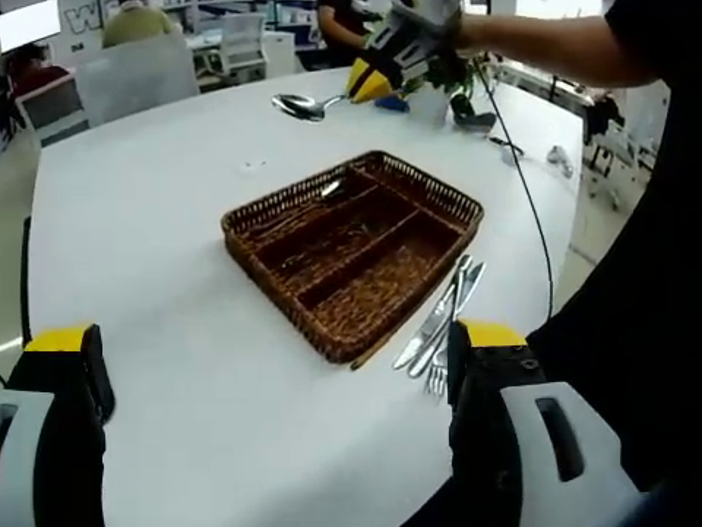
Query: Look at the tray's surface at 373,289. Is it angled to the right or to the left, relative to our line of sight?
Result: to the right
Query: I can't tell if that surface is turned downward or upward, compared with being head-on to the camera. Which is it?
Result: upward
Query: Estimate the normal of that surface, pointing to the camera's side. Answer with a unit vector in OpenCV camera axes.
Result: x=0.15, y=-0.65, z=-0.75
